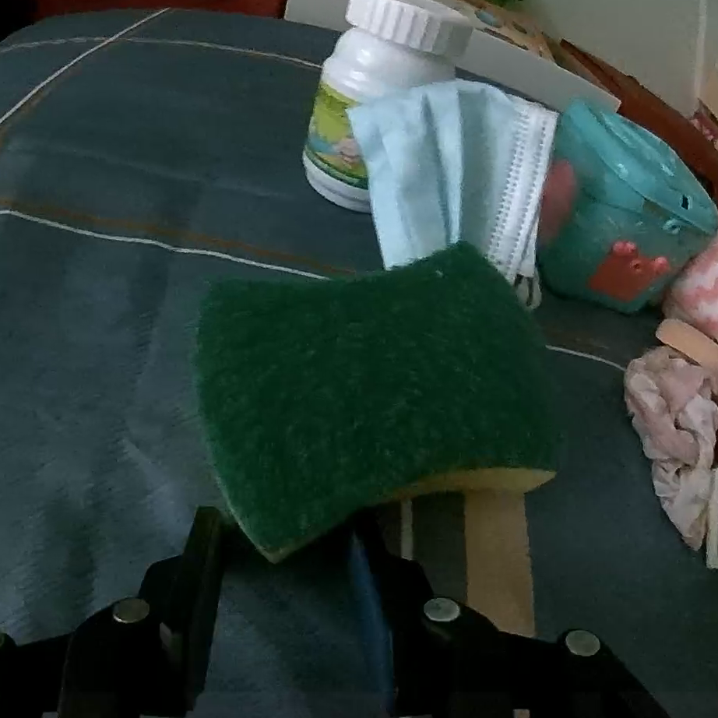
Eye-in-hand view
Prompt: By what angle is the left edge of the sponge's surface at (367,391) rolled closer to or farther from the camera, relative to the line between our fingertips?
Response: closer by 2°

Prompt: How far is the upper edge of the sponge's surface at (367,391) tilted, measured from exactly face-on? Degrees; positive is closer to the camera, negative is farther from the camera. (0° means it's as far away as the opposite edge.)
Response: -26

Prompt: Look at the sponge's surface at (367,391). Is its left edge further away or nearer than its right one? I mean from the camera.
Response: nearer

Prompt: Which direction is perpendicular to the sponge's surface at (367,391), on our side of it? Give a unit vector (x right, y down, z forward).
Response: x=0.19, y=-0.49, z=-0.85

